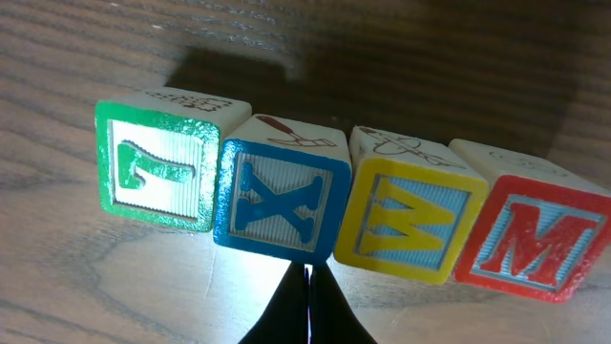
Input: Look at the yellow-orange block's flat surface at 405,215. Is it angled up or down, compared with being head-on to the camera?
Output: down
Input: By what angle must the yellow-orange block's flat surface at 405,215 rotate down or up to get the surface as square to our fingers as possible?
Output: turn it down by 6 degrees
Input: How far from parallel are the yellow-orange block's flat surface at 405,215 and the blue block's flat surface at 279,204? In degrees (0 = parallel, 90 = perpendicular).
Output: 0 degrees
